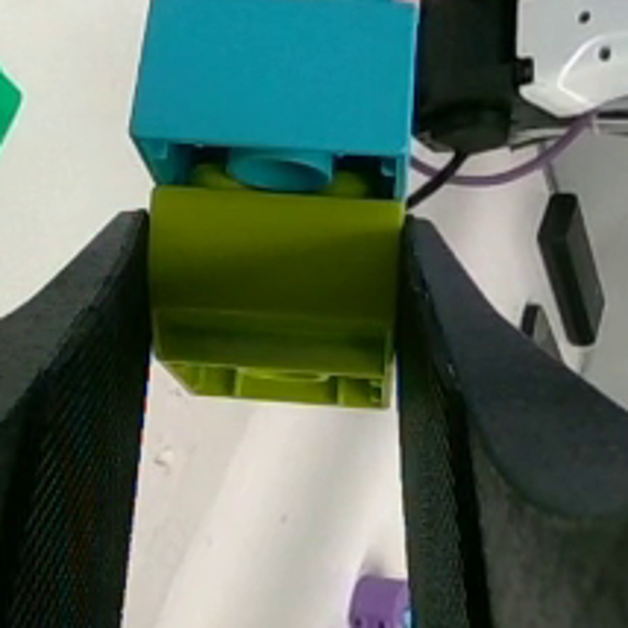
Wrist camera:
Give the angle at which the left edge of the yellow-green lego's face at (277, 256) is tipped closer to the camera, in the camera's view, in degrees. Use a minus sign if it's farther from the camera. -3
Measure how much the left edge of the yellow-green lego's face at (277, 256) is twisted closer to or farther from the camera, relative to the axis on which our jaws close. 0 degrees
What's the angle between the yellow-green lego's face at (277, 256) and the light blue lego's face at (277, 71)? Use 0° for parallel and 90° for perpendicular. 30 degrees
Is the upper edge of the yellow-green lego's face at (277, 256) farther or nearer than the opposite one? nearer
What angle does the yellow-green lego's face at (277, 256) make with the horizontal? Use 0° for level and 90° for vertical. 65 degrees
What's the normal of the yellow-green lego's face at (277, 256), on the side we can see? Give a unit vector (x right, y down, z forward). x=-0.02, y=0.34, z=-0.94
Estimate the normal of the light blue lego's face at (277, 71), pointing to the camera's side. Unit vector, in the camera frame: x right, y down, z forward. x=-0.03, y=-0.18, z=-0.98
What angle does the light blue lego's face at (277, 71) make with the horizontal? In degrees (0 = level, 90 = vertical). 66 degrees
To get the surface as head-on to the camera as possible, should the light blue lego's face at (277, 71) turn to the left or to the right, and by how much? turn it right by 4 degrees
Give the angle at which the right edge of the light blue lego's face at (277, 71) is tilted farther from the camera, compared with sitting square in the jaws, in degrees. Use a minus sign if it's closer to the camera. -1
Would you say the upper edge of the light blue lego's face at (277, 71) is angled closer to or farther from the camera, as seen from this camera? farther
